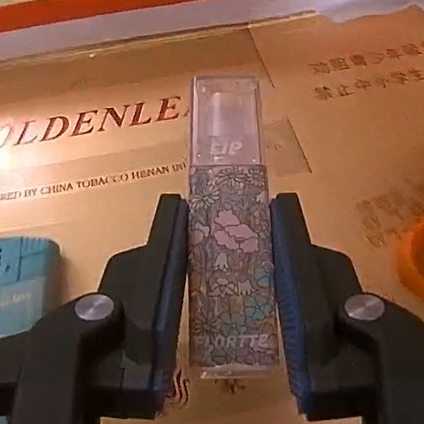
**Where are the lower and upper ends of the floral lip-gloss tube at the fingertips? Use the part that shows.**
<232, 377> and <223, 76>

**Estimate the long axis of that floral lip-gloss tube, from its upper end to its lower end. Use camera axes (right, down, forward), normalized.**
x=0.01, y=0.95, z=-0.32

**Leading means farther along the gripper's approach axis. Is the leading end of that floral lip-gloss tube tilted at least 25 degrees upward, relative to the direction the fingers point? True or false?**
True

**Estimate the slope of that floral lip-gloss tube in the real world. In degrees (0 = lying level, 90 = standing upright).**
7 degrees

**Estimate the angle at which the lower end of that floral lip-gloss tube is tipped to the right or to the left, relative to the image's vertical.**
2 degrees to the right

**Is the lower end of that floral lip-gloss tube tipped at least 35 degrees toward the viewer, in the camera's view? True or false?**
False

